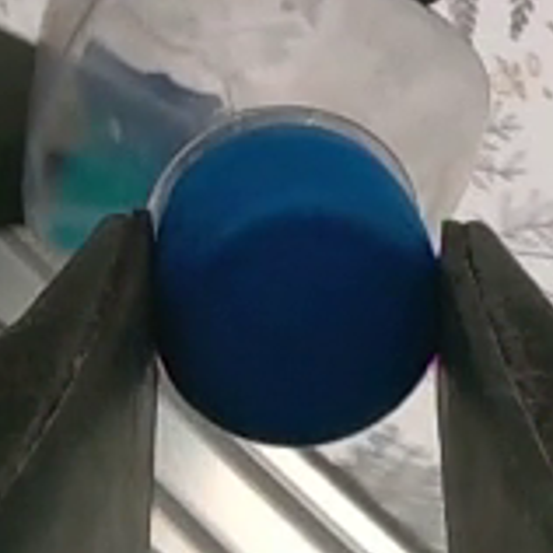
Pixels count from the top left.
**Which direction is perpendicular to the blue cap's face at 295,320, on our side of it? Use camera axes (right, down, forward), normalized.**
x=0.06, y=0.32, z=-0.95

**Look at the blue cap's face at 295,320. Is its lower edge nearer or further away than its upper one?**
further away

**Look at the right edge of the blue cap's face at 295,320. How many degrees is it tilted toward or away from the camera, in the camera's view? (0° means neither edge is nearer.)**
4 degrees away

